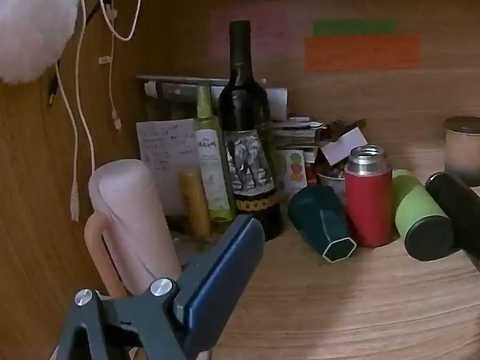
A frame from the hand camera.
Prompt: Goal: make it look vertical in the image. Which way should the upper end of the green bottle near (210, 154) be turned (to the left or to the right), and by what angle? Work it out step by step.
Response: Ends: upper (203, 84); lower (222, 222)
Result: turn it right by 8 deg

